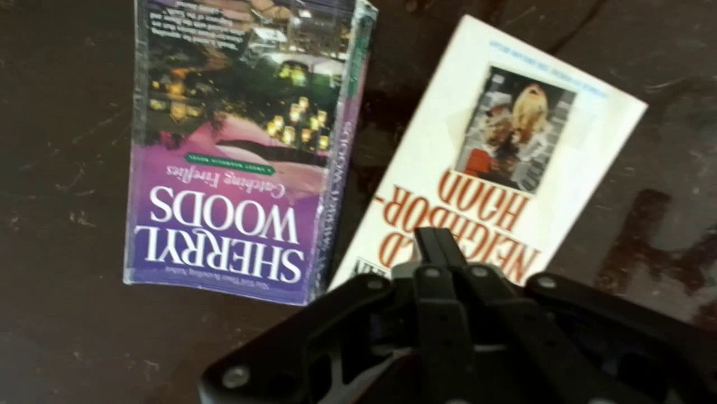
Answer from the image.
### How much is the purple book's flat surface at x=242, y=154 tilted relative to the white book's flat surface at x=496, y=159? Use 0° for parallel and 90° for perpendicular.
1°

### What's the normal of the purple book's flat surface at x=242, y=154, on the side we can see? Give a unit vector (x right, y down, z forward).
x=-0.06, y=0.23, z=-0.97

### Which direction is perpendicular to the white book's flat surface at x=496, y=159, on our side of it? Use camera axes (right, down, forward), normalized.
x=-0.05, y=0.22, z=-0.98

